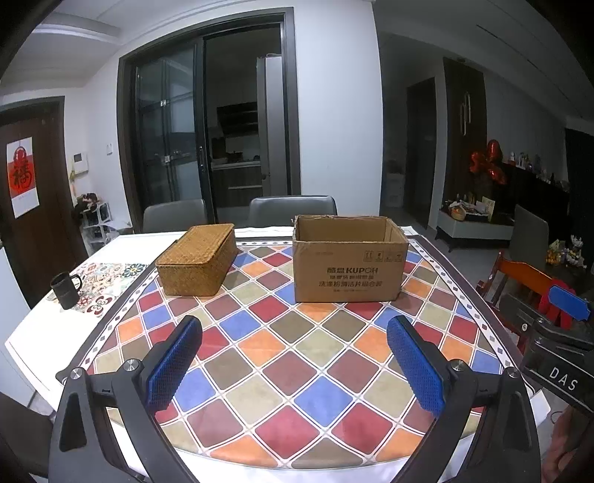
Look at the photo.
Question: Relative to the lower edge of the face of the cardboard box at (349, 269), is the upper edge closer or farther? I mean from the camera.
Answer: Closer

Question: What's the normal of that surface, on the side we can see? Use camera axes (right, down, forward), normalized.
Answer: [-0.07, 0.45, -0.89]

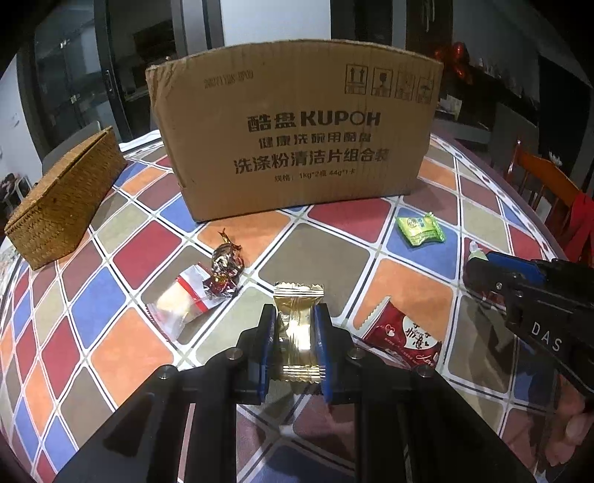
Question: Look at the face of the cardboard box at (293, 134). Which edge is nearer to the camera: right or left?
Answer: Left

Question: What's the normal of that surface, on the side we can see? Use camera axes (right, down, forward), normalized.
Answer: [0.18, 0.75, -0.64]

